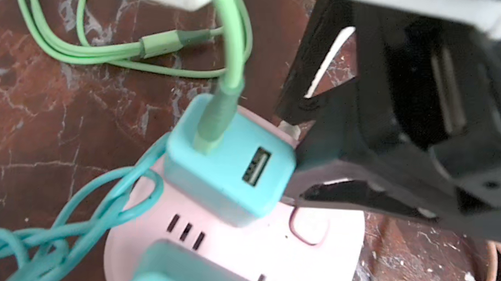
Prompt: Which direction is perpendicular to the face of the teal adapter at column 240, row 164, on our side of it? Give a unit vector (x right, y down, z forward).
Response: (0.21, -0.20, -0.96)

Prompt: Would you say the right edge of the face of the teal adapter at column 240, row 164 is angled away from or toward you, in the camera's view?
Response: Away

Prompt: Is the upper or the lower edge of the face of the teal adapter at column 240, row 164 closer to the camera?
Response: Lower

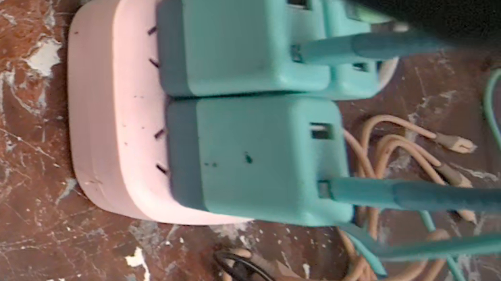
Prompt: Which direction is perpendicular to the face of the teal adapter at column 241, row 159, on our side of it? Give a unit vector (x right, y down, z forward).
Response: (-0.50, 0.00, -0.86)

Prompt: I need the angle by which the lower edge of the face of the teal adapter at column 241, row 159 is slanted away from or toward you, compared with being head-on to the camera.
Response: Away by 1°

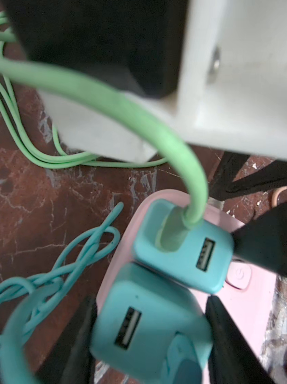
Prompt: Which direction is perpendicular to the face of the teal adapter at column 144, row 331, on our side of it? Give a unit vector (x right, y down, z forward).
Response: (-0.03, -0.14, -0.99)

